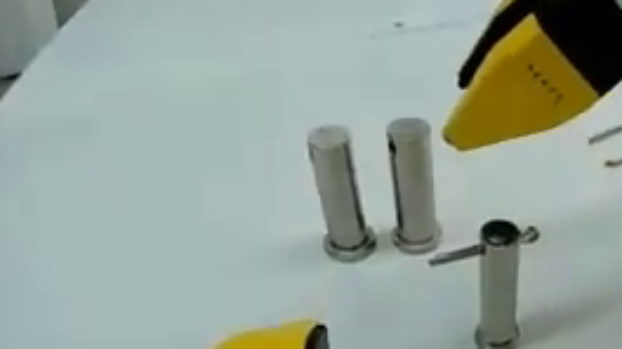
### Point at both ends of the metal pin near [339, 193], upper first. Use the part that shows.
[326, 125] and [354, 261]

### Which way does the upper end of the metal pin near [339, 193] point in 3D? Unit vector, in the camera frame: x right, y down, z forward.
x=-0.18, y=-0.81, z=-0.56

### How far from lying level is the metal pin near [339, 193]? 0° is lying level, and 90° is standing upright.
89°

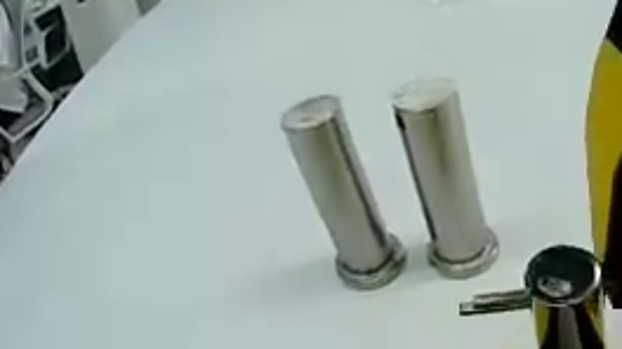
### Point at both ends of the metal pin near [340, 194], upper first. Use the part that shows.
[303, 100] and [382, 285]

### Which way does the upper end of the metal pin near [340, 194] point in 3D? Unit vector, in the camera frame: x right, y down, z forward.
x=-0.35, y=-0.78, z=-0.51

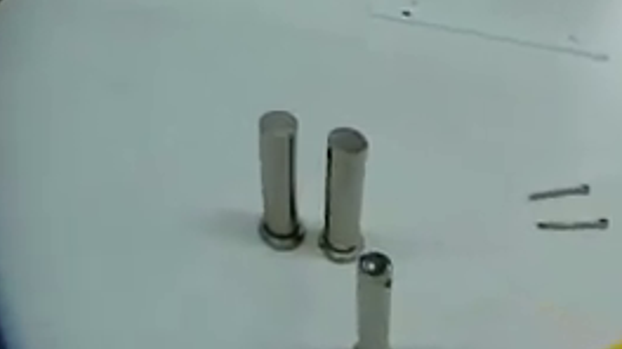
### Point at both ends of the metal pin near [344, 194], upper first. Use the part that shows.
[351, 128] and [341, 261]

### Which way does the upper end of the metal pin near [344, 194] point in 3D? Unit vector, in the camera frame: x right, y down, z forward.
x=0.06, y=-0.77, z=-0.64

